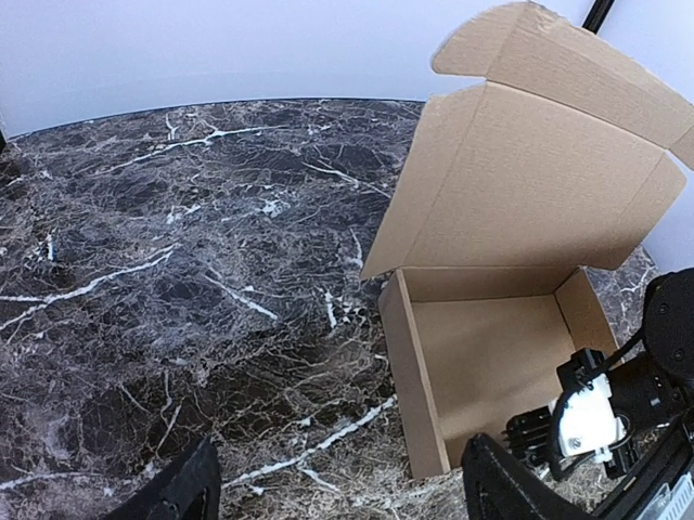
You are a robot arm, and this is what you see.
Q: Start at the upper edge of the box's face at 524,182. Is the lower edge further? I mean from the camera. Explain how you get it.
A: Normal (right, down, forward): [0.17, 0.78, -0.60]
Result: yes
